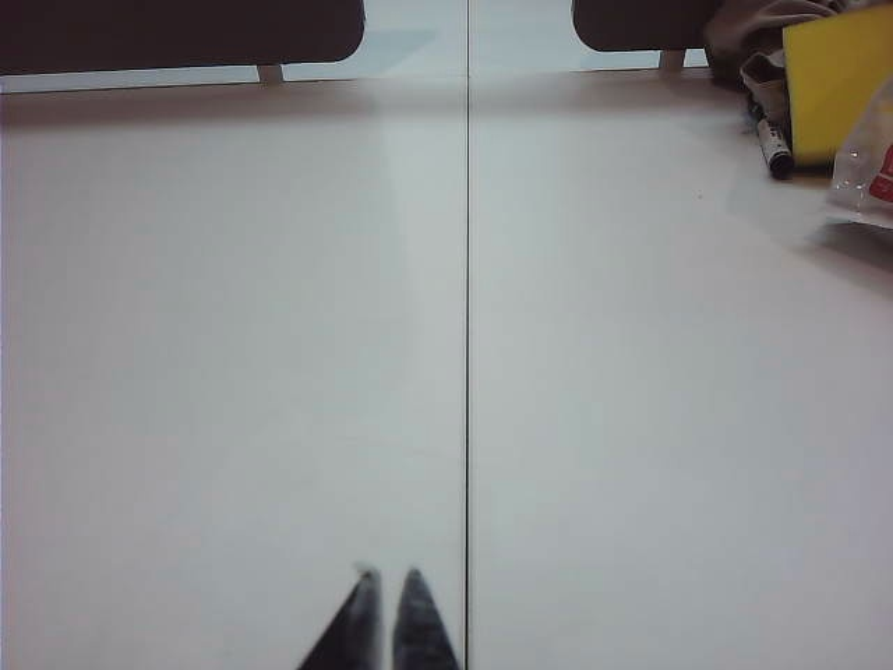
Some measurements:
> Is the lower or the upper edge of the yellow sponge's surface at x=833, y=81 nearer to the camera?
The lower edge
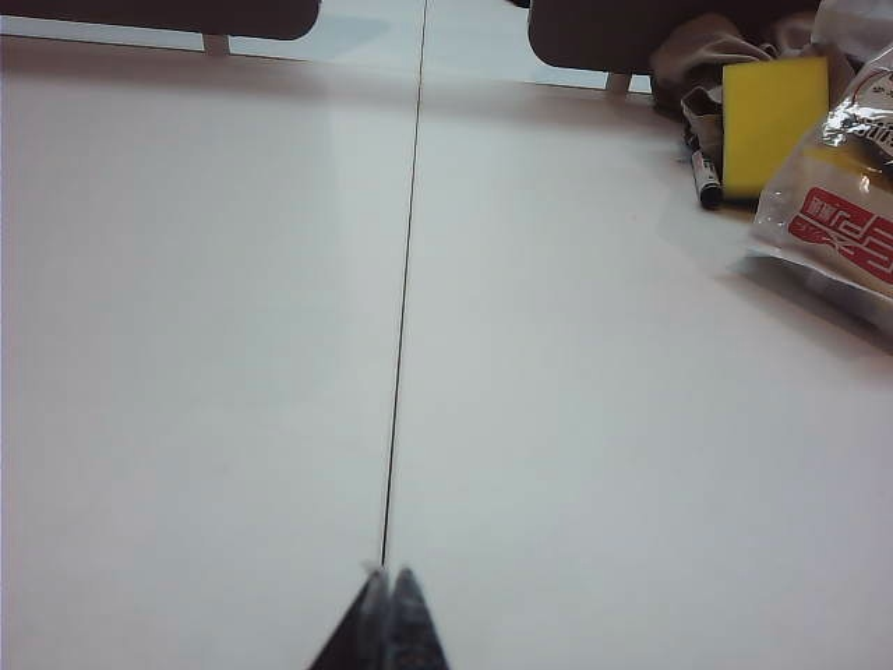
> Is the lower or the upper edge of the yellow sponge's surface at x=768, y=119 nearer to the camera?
The lower edge
